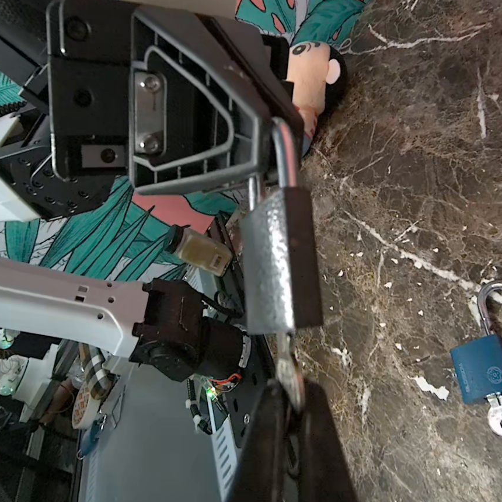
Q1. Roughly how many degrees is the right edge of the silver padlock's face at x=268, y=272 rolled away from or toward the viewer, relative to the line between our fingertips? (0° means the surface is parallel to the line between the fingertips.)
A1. toward by 56 degrees

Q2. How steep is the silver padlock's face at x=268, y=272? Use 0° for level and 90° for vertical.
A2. 23 degrees

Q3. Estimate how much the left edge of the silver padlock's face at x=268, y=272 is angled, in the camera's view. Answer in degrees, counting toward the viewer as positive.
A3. -58

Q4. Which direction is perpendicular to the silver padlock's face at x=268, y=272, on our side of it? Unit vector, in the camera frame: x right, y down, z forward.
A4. (-0.87, 0.04, -0.50)

